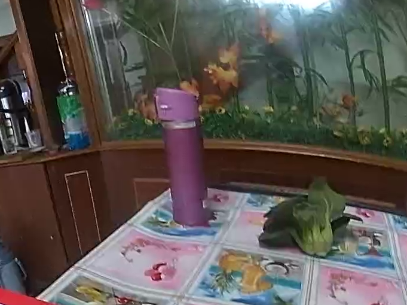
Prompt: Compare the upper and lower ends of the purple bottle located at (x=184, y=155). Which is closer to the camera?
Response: the upper end

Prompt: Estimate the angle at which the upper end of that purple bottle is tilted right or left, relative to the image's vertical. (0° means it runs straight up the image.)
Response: left by 7 degrees

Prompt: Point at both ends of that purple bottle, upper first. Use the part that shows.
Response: (x=174, y=86) and (x=190, y=226)

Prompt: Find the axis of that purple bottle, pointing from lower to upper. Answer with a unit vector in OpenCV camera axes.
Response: [-0.06, -0.98, -0.21]

